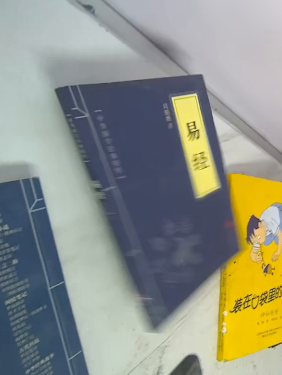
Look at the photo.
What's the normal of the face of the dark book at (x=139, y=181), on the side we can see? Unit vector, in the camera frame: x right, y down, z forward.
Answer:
[0.64, -0.05, -0.77]
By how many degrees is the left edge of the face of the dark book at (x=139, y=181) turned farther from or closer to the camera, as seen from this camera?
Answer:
39 degrees closer to the camera
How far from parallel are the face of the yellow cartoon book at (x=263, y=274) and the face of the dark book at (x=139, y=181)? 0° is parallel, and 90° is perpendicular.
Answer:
15 degrees
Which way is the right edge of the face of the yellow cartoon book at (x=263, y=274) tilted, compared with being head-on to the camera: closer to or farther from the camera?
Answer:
farther from the camera
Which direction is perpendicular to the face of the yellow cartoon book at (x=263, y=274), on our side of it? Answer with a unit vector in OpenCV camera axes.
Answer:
[0.42, -0.07, -0.91]
